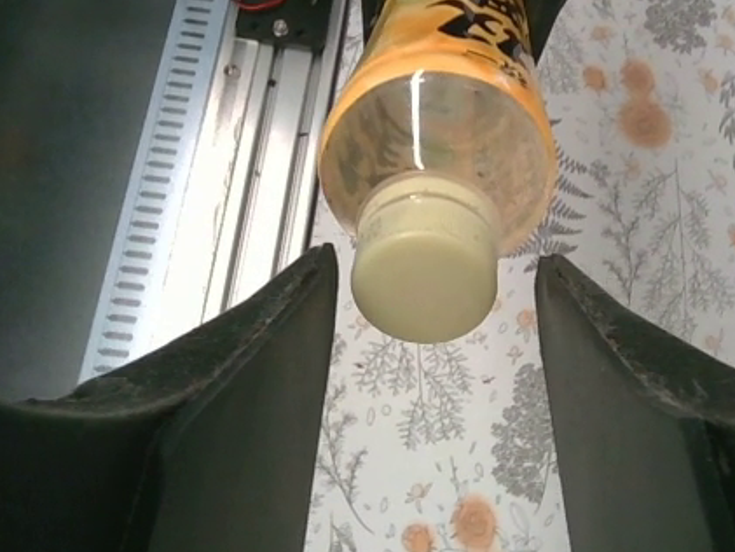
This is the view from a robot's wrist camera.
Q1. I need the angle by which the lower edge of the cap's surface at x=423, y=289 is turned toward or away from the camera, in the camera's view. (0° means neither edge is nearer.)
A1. Away by 40°.

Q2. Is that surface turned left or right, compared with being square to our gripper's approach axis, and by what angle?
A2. Right by 1°.

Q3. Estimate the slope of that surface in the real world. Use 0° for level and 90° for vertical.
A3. 50°.

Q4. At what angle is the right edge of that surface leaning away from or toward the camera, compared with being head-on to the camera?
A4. Toward by 1°.

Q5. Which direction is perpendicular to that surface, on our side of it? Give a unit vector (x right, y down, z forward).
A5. (-0.08, 0.62, -0.78)

